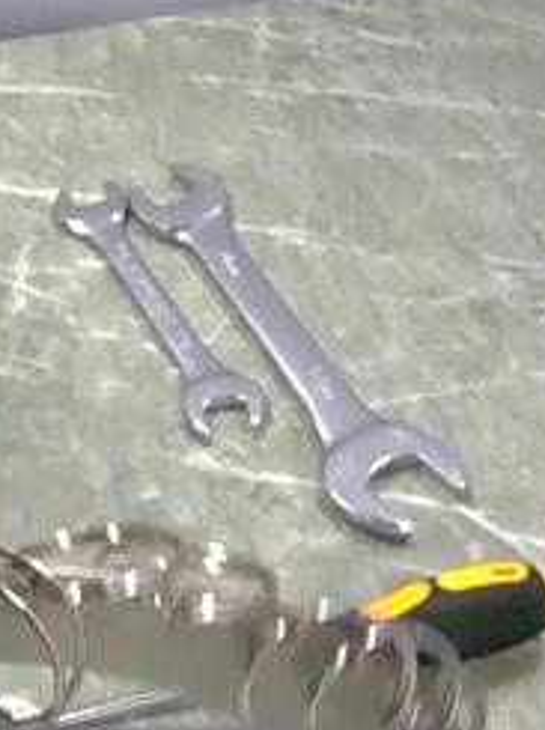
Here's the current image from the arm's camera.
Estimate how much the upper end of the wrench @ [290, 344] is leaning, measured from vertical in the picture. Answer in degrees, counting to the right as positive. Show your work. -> Ends: upper [163, 169]; lower [422, 528]
Result: -36
